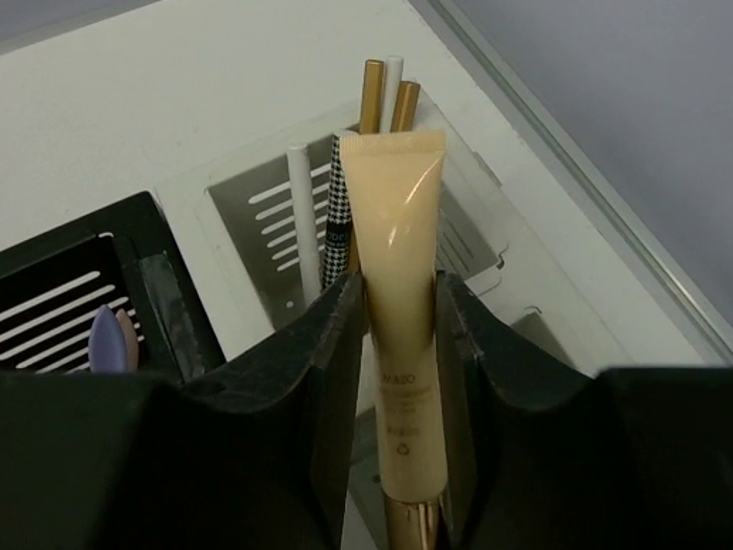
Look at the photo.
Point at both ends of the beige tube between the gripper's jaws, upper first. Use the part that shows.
(x=389, y=134) and (x=415, y=505)
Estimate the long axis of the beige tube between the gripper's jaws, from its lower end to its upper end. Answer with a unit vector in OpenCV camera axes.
x=-0.08, y=-0.92, z=-0.38
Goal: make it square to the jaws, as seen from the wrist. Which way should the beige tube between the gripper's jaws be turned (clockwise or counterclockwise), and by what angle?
Turn it CW by 4°
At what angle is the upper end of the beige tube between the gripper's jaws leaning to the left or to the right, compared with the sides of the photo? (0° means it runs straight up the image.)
Left by 4°
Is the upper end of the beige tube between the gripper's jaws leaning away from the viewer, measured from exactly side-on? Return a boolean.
False
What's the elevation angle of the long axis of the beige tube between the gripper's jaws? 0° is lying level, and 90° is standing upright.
45°
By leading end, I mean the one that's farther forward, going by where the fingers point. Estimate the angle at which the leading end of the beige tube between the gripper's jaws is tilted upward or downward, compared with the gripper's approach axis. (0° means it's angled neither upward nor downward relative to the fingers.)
Up by 57°
